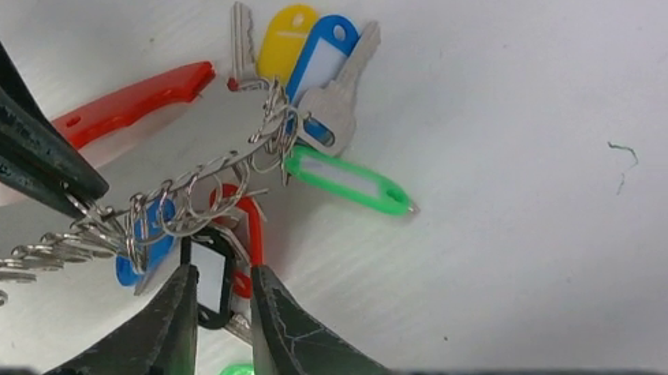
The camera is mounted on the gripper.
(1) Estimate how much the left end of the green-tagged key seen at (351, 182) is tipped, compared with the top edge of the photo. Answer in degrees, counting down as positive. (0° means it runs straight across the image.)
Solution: -23
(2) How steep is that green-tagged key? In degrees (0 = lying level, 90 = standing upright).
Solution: 19 degrees
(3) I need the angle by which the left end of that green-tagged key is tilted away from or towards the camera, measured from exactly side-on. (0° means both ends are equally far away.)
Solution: 16 degrees towards the camera
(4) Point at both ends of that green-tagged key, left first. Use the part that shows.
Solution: (288, 155) and (415, 209)
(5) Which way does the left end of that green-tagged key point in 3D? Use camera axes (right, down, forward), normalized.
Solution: [-0.89, -0.39, -0.25]
